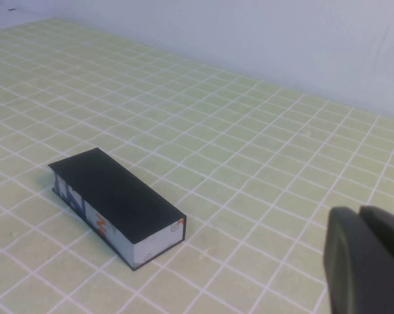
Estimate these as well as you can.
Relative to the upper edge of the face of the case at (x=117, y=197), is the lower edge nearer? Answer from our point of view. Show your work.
Normal (right, down, forward): x=0.04, y=-0.83, z=-0.56
Result: Yes
